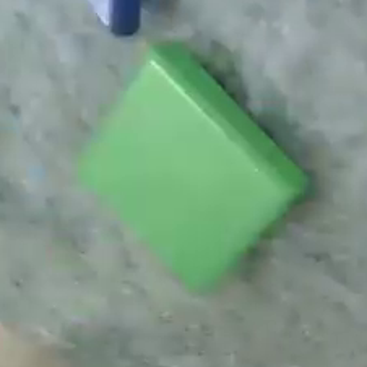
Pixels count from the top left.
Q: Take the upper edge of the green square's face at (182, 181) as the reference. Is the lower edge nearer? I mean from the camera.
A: no
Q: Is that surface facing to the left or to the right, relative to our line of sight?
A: left
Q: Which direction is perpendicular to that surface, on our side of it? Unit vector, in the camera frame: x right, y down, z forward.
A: (-0.54, 0.34, -0.77)
